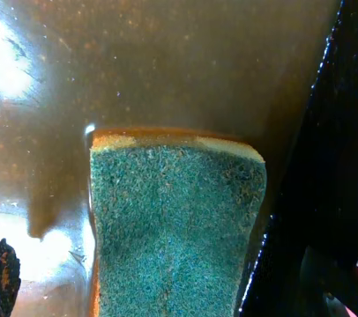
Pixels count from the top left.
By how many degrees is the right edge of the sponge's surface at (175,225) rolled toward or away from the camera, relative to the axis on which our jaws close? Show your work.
Normal (right, down, forward): x=0.18, y=0.28, z=-0.94
Line between the fingertips: x=1.00, y=0.01, z=0.07
Result: Away by 7 degrees
